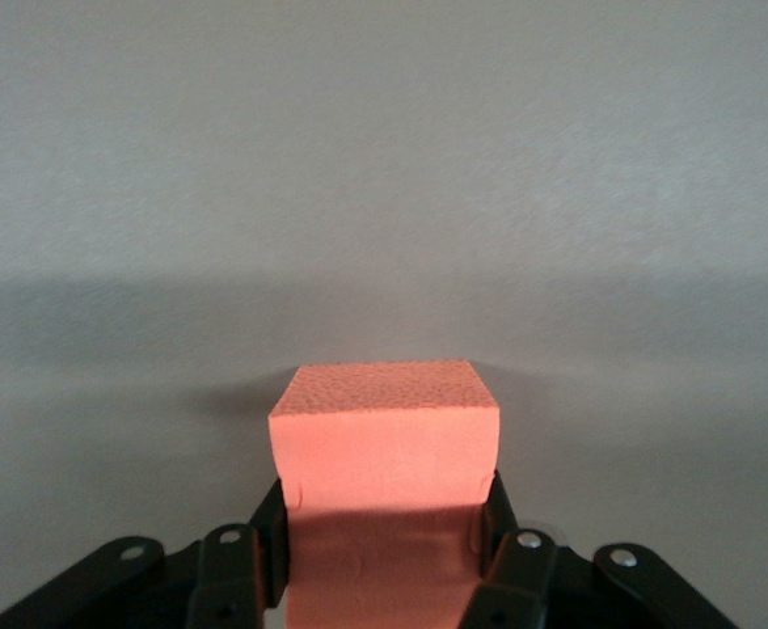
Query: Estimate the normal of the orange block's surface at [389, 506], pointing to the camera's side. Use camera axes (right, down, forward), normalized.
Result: [0.01, 0.19, -0.98]
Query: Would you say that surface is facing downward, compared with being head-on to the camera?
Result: Yes
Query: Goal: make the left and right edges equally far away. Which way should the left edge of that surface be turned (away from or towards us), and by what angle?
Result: Turn it away from us by 2 deg
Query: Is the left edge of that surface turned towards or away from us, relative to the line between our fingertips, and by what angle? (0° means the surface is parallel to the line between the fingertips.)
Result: Towards by 5 deg
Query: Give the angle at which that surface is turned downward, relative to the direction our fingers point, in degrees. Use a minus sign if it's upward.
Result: 7
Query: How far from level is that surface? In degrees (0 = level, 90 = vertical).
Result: 5 deg
